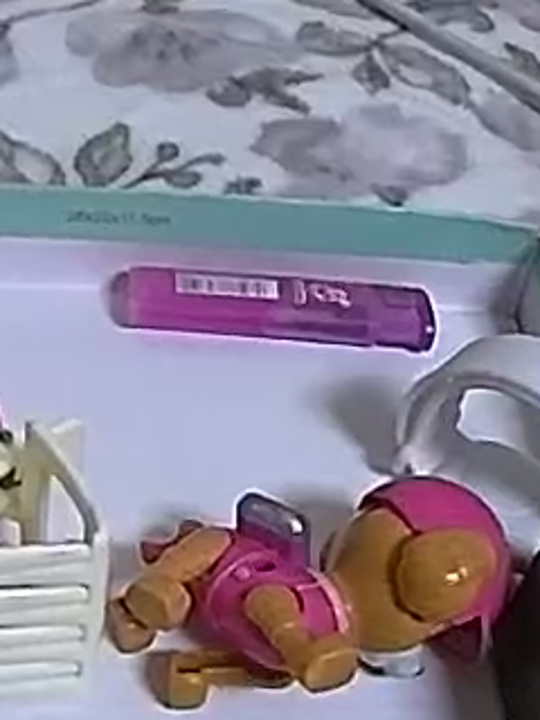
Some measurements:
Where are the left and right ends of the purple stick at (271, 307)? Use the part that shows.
(105, 297) and (437, 321)
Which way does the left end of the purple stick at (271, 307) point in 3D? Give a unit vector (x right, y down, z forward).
x=-0.99, y=-0.06, z=-0.12
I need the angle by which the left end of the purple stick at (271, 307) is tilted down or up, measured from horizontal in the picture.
4 degrees up
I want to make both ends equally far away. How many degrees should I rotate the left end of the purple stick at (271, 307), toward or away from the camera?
turn it 7 degrees away from the camera
